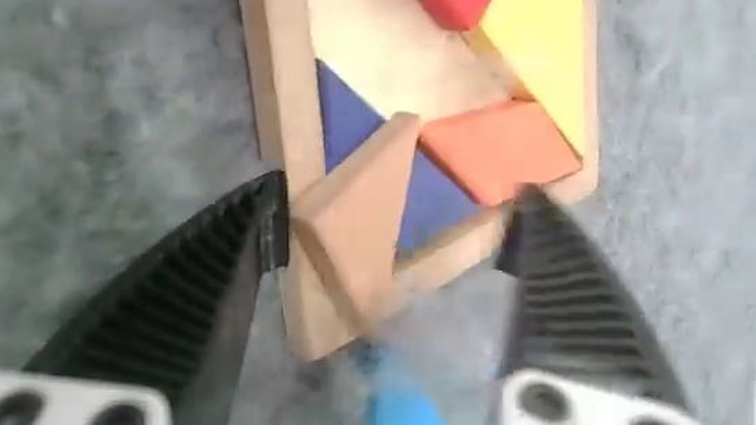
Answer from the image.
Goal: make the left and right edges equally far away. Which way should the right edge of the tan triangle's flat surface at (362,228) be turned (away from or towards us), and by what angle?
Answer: turn it towards us by 49 deg
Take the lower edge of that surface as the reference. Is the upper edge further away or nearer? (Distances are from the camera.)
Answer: nearer
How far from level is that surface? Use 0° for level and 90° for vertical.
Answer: 5 deg
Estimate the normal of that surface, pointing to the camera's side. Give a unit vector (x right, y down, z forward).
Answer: [0.75, 0.21, -0.63]
